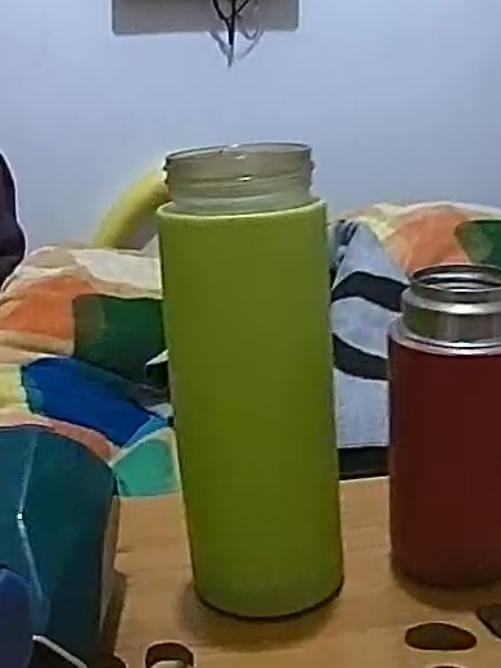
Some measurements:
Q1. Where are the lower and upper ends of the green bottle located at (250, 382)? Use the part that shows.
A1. (275, 617) and (232, 146)

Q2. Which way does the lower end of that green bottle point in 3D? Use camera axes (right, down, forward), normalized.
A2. x=0.08, y=0.95, z=0.29

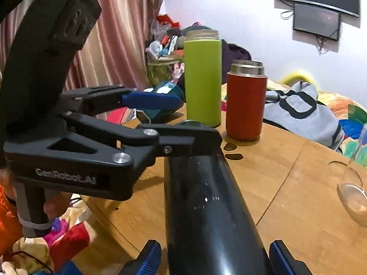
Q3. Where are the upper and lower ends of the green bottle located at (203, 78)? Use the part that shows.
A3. (202, 29) and (204, 127)

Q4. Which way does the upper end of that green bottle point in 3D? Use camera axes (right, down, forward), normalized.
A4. x=-0.10, y=-0.89, z=-0.45

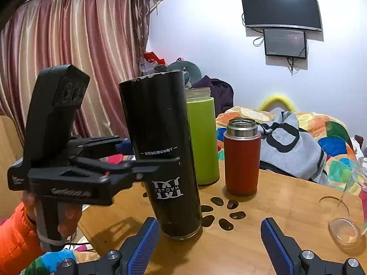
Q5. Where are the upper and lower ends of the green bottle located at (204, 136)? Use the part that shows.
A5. (199, 88) and (208, 184)

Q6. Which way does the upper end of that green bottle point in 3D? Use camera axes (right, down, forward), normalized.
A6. x=-0.14, y=-0.94, z=-0.31

